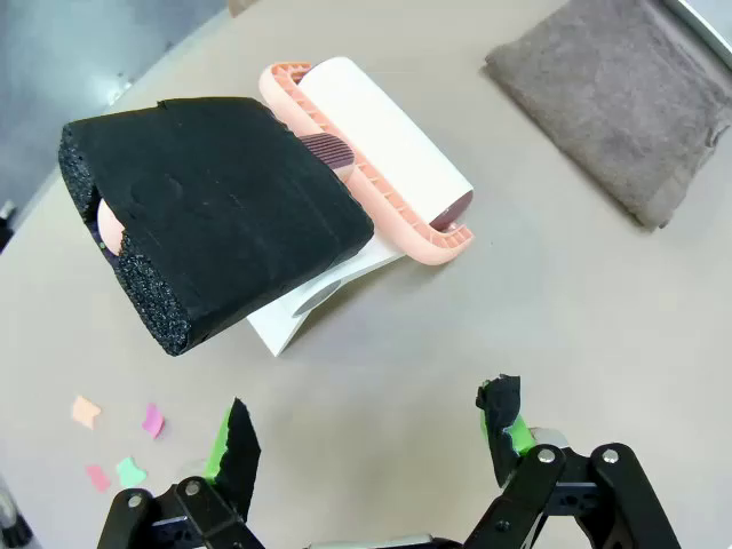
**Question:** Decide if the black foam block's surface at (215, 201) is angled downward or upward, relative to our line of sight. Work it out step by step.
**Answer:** Normal (right, down, forward): [0.53, -0.51, -0.68]
Result: Up

